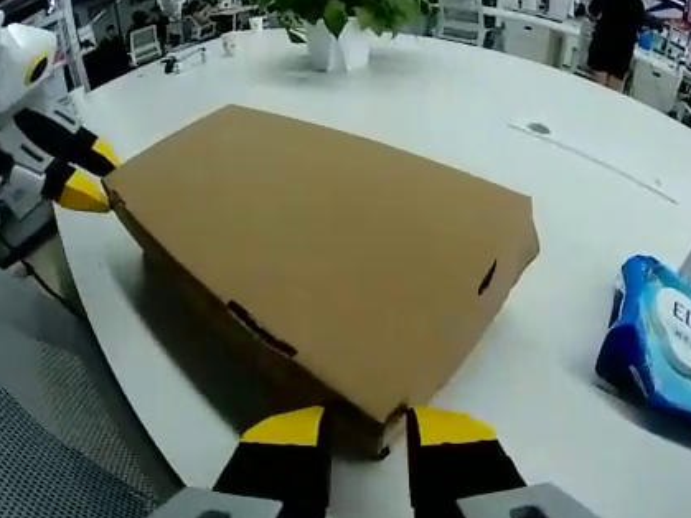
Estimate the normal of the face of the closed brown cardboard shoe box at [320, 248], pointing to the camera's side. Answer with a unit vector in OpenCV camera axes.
(-0.04, -0.70, -0.72)
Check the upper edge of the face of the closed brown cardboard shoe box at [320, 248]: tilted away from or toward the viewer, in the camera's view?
away from the viewer
